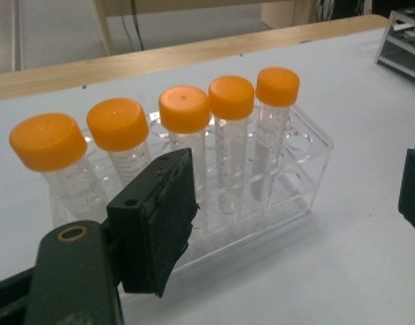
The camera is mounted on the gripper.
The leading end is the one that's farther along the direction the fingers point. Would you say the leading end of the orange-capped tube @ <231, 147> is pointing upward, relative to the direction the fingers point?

No

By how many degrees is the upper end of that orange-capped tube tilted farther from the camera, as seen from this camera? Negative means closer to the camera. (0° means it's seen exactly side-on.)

-46

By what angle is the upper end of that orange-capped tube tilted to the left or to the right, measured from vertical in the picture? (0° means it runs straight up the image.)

1° right

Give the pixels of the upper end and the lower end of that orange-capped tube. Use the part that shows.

<232, 76> and <230, 217>

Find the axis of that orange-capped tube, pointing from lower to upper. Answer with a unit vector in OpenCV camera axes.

(-0.05, -0.69, -0.72)

